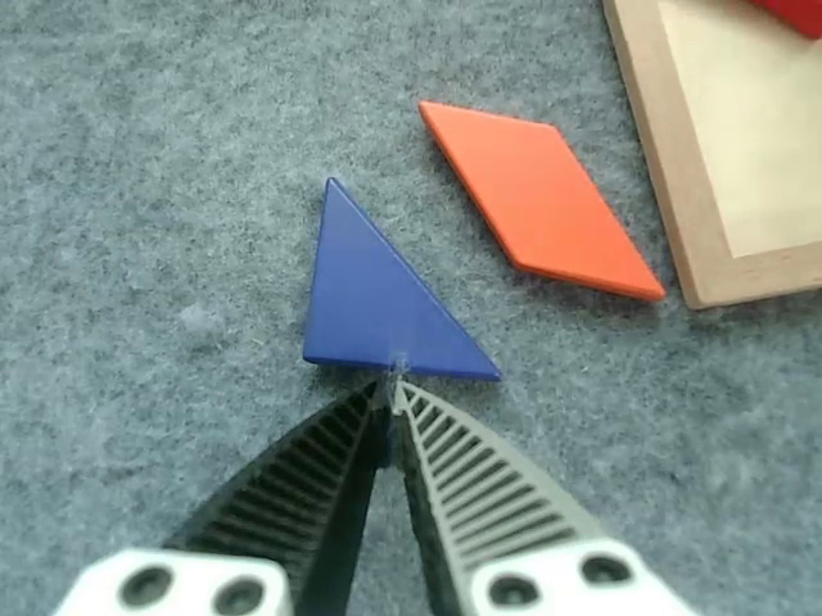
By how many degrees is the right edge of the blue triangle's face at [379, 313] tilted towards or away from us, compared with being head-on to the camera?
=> 8° towards
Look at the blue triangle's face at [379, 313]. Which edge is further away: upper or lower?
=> upper
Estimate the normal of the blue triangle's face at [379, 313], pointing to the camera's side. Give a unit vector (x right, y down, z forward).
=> x=-0.08, y=-0.17, z=-0.98
